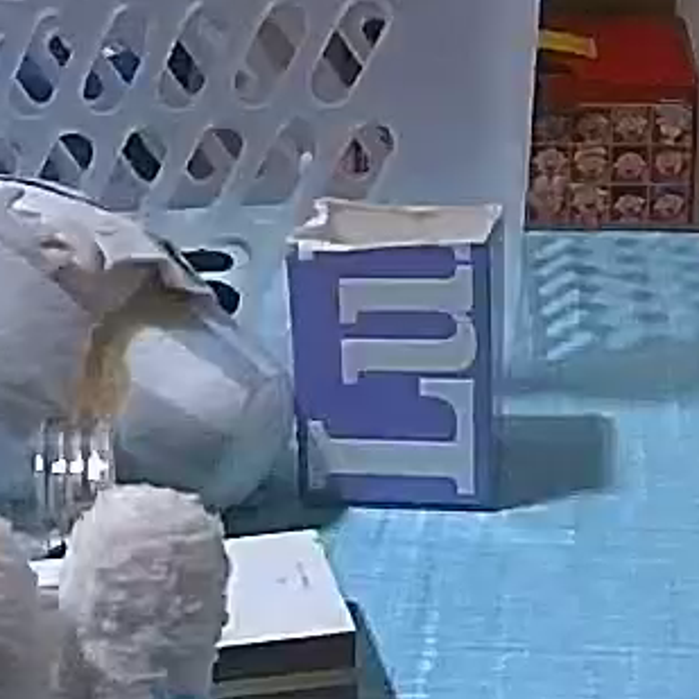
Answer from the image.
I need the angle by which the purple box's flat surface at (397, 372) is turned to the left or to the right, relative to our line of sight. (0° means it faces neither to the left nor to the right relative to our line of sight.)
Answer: left by 8°
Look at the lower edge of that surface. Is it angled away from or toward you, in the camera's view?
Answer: away
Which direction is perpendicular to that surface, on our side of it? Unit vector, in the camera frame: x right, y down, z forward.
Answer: [-0.15, 0.36, -0.92]
